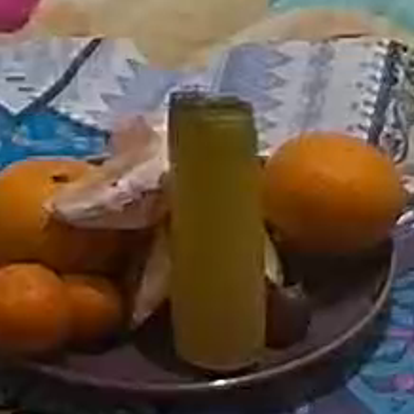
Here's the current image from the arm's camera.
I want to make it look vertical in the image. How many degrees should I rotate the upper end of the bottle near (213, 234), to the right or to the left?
Turn it 1° right

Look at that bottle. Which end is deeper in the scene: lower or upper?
Lower

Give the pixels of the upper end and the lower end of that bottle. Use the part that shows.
(211, 93) and (216, 373)

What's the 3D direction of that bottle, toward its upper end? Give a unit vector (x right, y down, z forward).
(-0.02, -0.99, -0.11)

